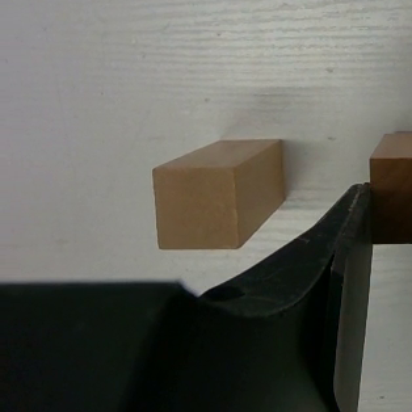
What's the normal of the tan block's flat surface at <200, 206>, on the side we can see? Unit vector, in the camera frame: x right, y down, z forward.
(-0.35, 0.26, -0.90)
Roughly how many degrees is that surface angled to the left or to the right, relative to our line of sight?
22° left.
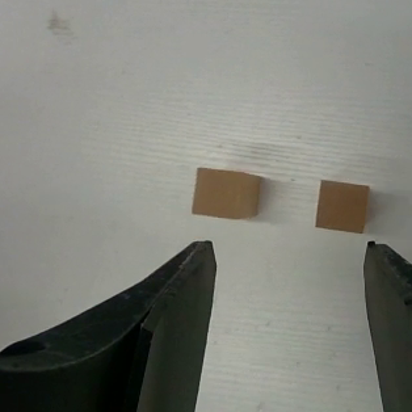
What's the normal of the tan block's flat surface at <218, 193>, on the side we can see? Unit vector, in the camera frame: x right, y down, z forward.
(-0.27, 0.00, -0.96)
